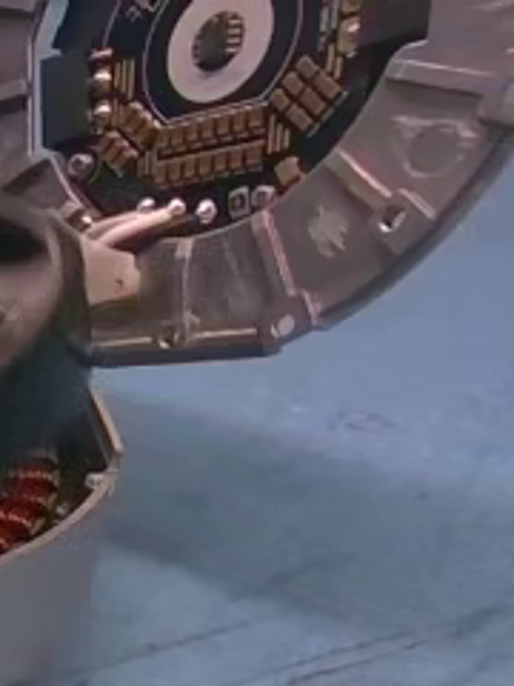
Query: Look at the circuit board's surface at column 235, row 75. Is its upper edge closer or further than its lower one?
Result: Further
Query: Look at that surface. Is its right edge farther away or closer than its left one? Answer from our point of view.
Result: Closer
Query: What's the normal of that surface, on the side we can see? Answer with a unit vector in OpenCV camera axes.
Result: [-0.41, -0.15, -0.90]
